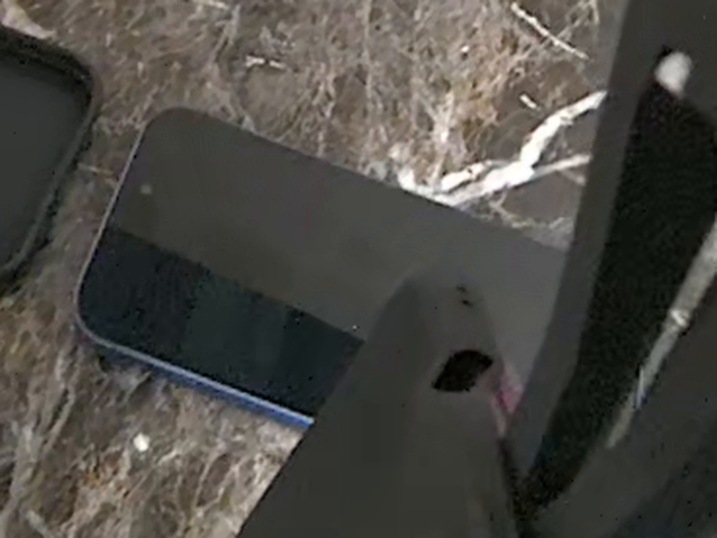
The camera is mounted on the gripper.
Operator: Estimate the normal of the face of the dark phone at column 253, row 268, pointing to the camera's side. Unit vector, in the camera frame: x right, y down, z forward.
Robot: (0.23, -0.44, -0.87)
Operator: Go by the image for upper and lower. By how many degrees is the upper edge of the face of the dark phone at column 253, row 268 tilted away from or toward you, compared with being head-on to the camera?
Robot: away from me by 27°
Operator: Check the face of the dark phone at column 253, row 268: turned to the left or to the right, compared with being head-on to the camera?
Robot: to the right
